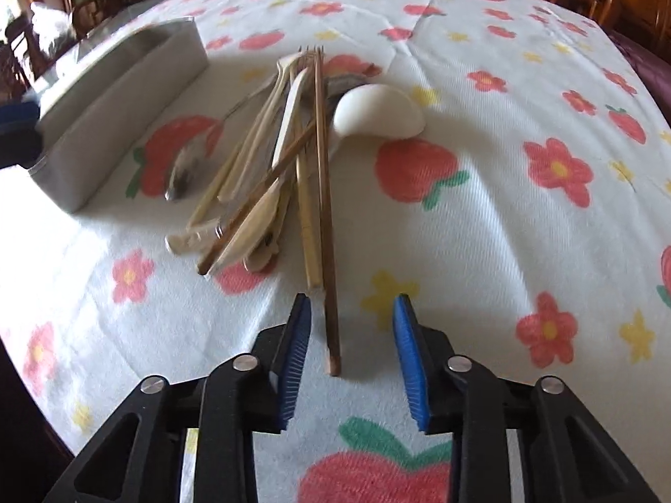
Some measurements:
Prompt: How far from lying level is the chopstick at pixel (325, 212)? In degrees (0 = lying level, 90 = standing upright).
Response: 7°

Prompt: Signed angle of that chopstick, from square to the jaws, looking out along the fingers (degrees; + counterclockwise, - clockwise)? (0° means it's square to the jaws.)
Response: 6

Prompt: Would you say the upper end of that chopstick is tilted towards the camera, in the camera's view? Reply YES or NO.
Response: NO

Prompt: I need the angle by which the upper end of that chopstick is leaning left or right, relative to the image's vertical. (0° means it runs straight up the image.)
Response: 3° left

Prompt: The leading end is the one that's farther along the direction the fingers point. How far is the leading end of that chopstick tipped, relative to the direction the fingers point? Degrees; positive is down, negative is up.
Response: -50

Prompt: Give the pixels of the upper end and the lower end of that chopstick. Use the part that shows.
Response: (319, 48) and (336, 376)

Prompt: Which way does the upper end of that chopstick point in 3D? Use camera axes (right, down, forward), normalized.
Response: (-0.07, -0.93, 0.36)

